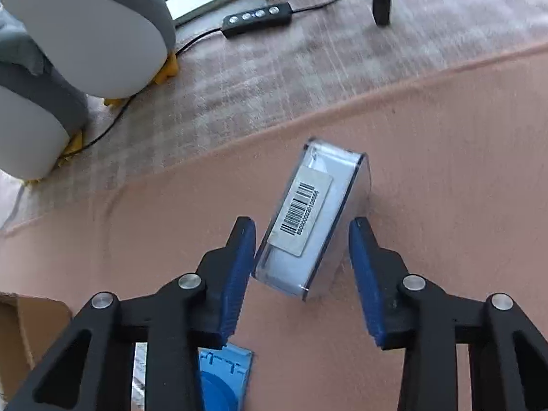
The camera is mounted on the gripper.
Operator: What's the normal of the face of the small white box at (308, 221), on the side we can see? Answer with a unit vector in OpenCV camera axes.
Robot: x=-0.28, y=-0.16, z=-0.95
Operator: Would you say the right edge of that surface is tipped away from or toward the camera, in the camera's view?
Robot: Toward.
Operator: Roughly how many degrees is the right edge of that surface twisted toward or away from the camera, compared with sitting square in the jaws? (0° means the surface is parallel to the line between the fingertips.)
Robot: 12° toward.
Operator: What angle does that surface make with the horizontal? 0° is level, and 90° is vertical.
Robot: 5°.
